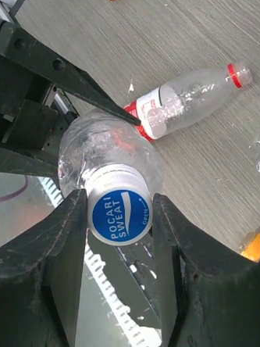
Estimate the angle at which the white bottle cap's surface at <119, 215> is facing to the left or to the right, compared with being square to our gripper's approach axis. Right by 2 degrees
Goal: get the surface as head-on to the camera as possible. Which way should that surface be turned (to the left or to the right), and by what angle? Turn it left by 1 degree
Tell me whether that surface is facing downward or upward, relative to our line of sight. Down
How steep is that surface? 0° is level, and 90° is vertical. 37 degrees
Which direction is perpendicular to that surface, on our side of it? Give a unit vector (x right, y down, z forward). x=0.04, y=0.21, z=-0.98
